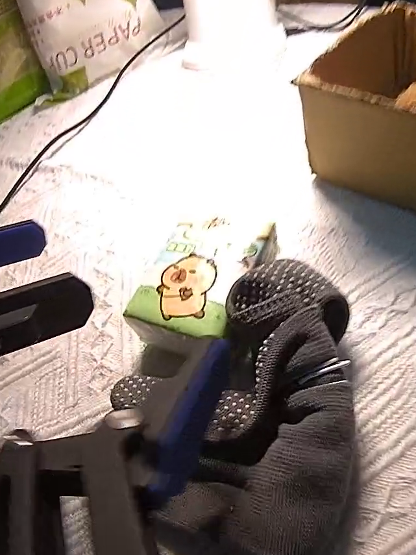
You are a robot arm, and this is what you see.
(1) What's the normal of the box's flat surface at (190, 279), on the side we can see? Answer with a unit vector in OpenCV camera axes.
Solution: x=-0.28, y=-0.59, z=-0.76
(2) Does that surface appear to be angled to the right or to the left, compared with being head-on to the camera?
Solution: Left.
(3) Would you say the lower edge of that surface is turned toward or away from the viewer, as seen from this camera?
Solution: Toward.
